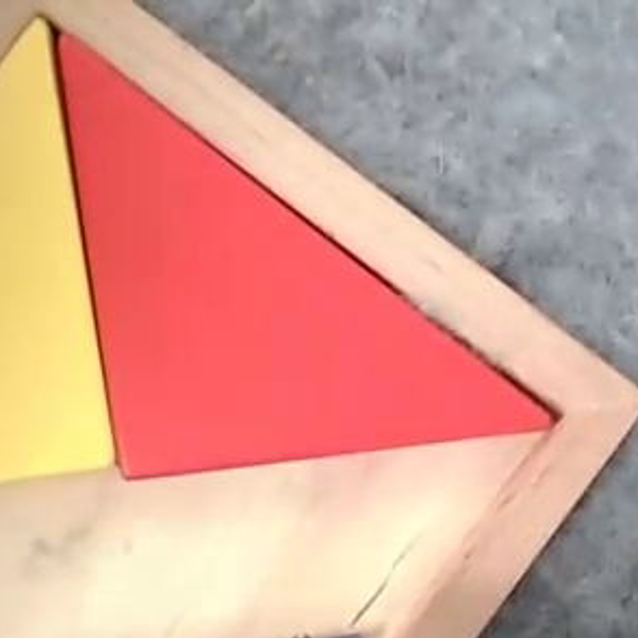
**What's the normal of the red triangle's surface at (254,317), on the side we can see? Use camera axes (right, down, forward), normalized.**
x=0.00, y=-0.16, z=-0.99

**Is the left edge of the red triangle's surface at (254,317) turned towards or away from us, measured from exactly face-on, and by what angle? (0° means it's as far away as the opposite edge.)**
Away by 4°.

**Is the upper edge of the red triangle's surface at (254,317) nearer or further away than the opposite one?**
Further away.

